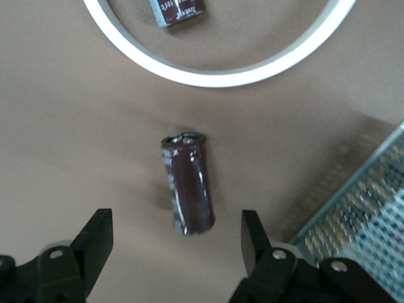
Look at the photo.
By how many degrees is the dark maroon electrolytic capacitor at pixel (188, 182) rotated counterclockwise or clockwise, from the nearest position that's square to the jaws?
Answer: Counterclockwise by 6°.
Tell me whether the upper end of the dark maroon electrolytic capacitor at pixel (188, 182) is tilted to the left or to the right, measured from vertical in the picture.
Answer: To the left.
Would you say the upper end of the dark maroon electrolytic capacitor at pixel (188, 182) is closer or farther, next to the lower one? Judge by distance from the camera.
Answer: Closer.
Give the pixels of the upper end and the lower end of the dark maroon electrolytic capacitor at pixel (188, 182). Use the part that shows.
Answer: (181, 133) and (196, 233)
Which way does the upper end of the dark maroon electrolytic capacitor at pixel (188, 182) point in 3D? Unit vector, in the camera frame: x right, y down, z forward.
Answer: [-0.13, -0.95, -0.27]
